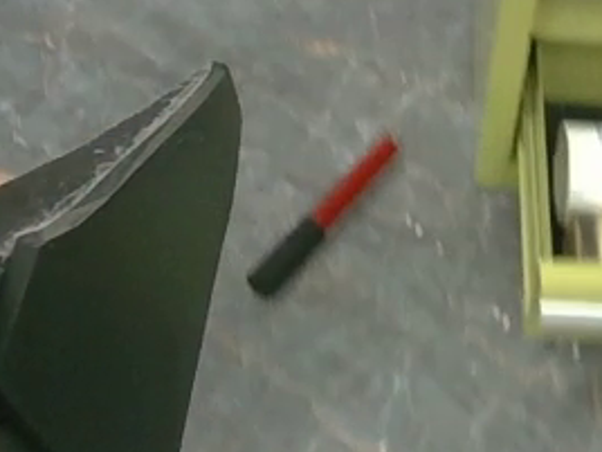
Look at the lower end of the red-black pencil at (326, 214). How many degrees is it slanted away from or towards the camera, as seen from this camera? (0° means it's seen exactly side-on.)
30 deg towards the camera
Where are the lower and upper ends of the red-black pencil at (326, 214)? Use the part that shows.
(255, 292) and (393, 139)
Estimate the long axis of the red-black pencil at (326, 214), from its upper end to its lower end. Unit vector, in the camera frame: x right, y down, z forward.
x=-0.60, y=0.64, z=-0.48
